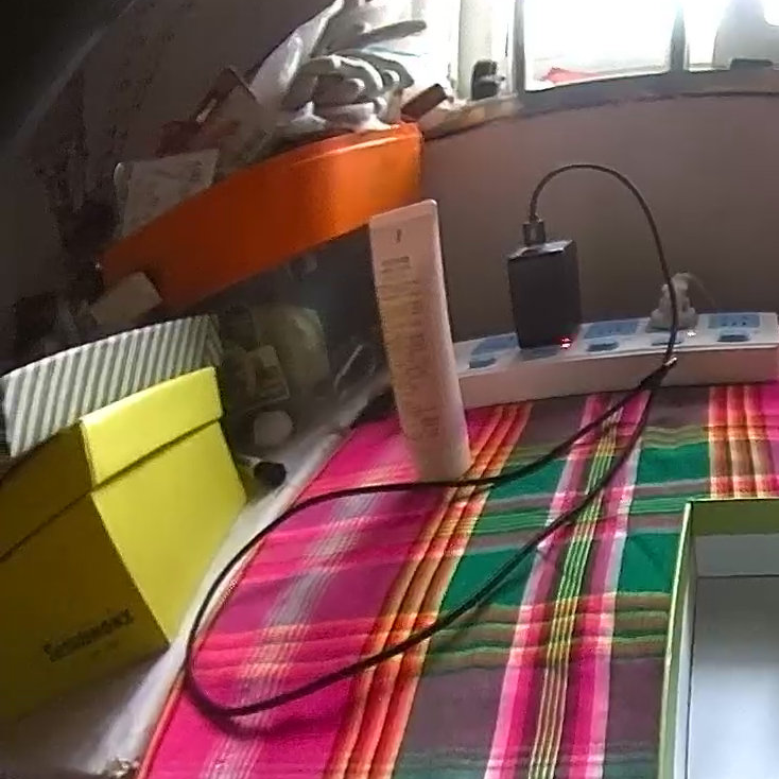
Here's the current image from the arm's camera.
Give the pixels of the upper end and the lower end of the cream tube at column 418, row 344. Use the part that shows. column 401, row 207 and column 448, row 481
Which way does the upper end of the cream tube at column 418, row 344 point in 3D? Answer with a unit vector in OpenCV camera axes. x=-0.28, y=-0.94, z=-0.21
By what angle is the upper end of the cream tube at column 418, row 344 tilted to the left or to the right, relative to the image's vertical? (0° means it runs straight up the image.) 10° to the left
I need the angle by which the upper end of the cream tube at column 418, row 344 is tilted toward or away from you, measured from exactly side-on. 10° toward me
